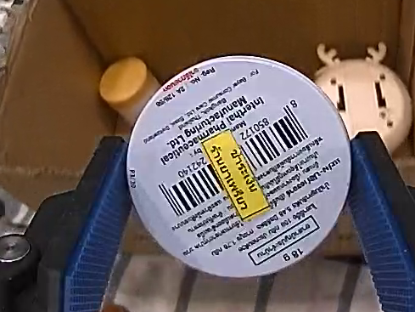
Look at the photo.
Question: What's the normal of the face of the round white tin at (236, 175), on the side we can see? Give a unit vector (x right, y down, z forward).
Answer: [-0.09, 0.03, -1.00]

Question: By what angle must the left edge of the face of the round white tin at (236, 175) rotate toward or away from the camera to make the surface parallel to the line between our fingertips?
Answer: turn it 2° toward the camera

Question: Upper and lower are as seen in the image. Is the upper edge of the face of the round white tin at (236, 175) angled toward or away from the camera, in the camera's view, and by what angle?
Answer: 4° toward the camera

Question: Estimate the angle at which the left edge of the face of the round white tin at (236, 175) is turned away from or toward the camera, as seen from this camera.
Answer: 2° away from the camera

